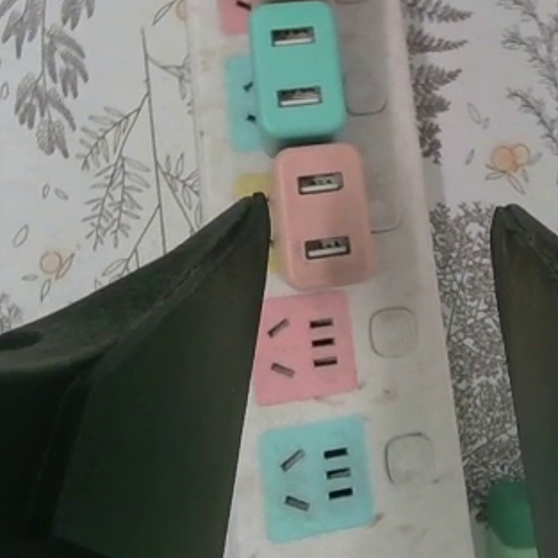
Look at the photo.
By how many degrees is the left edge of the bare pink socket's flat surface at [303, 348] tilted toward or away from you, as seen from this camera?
Toward by 4 degrees.

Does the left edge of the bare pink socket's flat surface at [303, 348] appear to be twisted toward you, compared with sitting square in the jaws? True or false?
True.

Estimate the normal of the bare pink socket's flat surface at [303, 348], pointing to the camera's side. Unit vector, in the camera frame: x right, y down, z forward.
[0.03, 0.03, -1.00]

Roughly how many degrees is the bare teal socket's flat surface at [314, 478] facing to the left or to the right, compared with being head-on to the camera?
Right by 5 degrees.

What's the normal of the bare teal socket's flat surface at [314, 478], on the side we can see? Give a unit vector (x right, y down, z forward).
[0.02, 0.03, -1.00]

